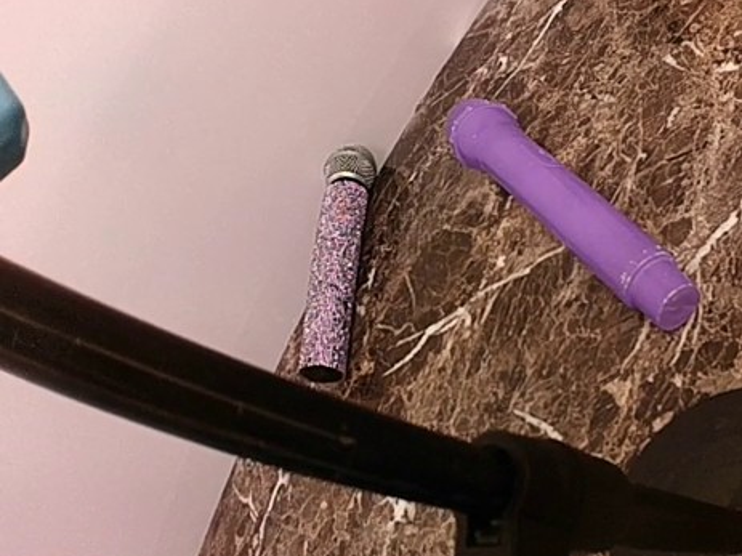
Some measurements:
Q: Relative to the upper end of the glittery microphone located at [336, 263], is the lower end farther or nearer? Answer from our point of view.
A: Nearer
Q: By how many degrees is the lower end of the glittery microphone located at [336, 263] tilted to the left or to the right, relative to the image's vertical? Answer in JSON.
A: {"direction": "left", "degrees": 9}
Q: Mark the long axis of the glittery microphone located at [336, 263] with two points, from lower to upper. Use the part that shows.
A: [320, 382] and [356, 146]
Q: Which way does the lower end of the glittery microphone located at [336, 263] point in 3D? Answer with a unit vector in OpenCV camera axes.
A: [-0.08, 0.83, -0.55]
